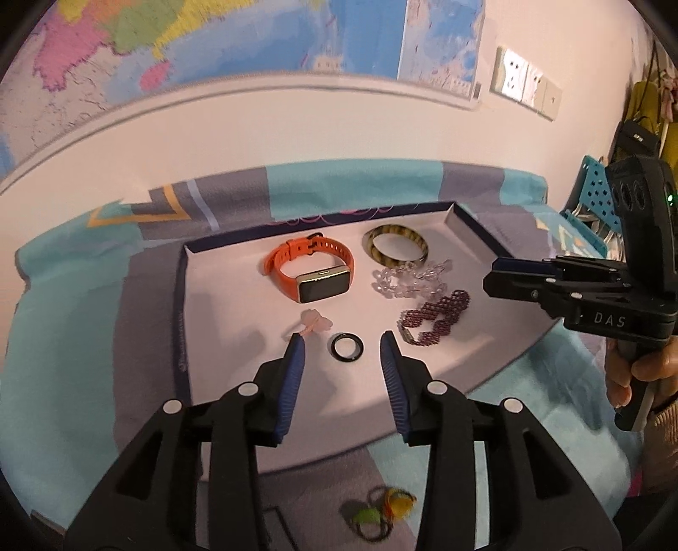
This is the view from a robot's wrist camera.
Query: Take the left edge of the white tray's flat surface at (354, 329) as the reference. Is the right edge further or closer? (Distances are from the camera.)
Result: further
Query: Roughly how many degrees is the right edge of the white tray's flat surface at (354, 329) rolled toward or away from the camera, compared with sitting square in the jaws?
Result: 5° away
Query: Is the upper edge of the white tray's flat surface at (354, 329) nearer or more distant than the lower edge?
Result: more distant
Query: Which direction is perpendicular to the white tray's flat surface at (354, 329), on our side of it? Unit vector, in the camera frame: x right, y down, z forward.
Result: (0.09, -0.68, -0.73)
